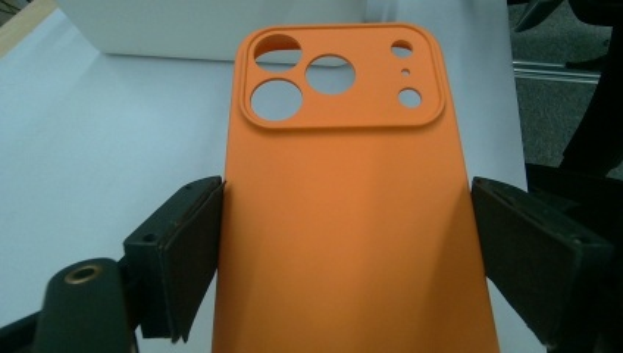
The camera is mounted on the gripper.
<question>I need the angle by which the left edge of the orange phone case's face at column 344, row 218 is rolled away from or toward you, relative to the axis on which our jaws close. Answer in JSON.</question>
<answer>{"direction": "away", "degrees": 1}</answer>
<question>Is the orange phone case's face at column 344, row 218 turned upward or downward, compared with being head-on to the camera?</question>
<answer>Up</answer>
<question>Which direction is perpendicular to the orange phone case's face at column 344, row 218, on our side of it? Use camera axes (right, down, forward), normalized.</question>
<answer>(-0.02, -0.35, -0.94)</answer>
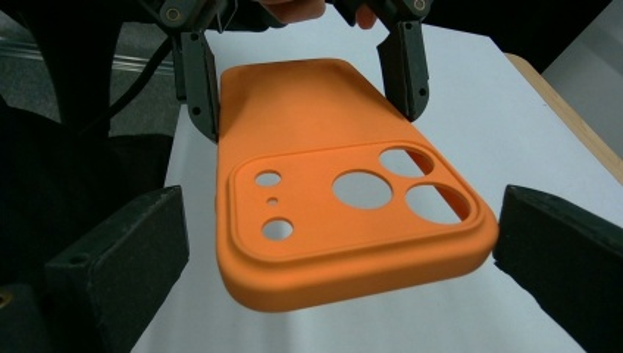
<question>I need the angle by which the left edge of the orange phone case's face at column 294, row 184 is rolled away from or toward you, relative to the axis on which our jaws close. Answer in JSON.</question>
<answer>{"direction": "none", "degrees": 0}</answer>
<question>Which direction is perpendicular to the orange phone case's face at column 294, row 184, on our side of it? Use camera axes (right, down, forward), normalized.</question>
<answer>(0.01, -0.79, -0.62)</answer>
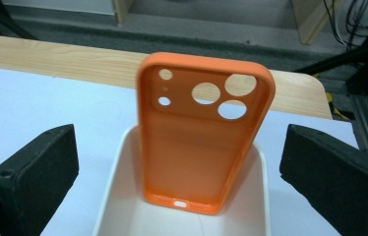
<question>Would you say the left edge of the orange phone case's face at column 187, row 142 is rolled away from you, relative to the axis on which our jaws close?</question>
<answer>Yes</answer>
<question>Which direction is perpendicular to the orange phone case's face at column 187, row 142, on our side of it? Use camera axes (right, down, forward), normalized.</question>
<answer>(-0.10, 0.62, -0.78)</answer>
